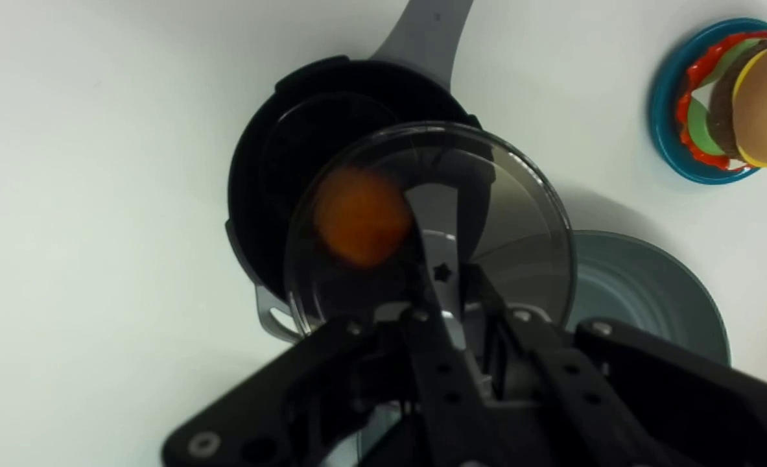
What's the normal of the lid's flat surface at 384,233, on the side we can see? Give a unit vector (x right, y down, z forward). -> (0.08, 0.15, -0.99)
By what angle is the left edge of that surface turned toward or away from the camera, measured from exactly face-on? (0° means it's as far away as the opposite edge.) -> Toward by 5 deg
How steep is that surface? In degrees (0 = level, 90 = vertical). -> 11 deg
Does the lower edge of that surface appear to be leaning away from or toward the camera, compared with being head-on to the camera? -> Away
